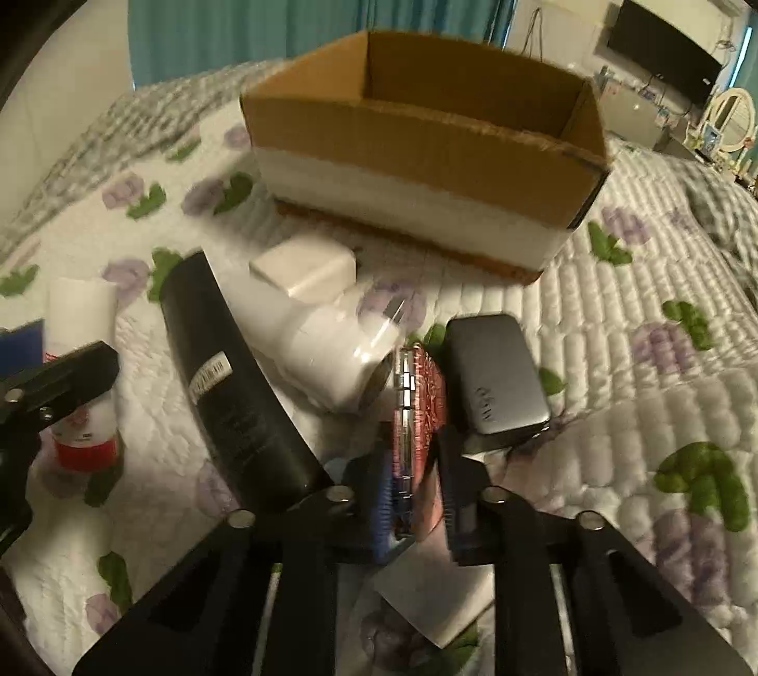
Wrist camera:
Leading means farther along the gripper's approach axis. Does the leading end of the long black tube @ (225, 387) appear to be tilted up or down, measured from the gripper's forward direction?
Up

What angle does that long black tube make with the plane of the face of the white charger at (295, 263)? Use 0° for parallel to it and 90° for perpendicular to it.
12°

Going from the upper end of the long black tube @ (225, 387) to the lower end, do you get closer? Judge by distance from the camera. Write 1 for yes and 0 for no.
1

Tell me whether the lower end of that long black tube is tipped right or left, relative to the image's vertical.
Right

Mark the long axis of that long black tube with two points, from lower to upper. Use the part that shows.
(292, 508) and (180, 258)

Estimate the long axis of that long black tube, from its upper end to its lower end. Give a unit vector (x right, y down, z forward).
(0.56, 0.75, -0.35)

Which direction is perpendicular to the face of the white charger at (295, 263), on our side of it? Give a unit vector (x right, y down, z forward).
(0.01, -0.65, -0.76)

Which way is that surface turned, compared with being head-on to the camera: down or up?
Up

